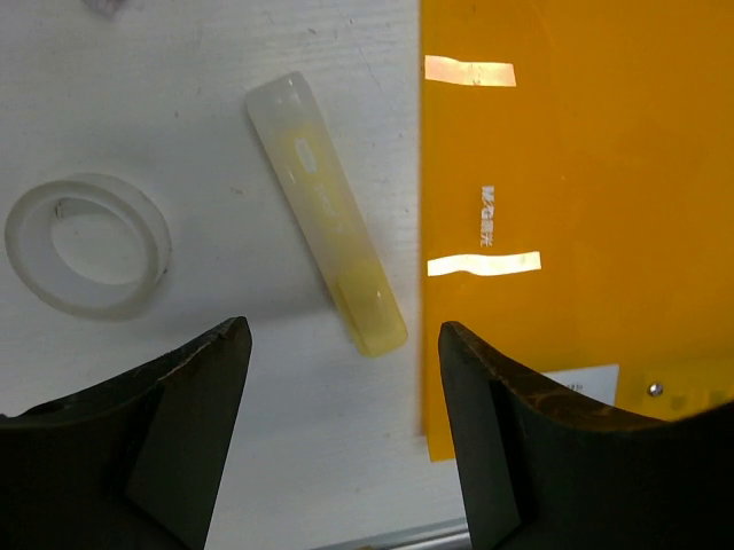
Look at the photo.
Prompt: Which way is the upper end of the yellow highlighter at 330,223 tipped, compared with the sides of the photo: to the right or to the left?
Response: left

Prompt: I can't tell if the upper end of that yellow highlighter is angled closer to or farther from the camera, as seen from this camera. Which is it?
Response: closer

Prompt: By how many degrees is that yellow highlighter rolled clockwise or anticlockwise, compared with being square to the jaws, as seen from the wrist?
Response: 26 degrees anticlockwise

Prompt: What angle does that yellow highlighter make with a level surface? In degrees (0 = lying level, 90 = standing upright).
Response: 5 degrees

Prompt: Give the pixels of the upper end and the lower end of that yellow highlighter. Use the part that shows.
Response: 269,83 and 386,352

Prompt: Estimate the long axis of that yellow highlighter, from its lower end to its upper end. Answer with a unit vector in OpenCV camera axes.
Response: (-0.37, -0.88, -0.28)

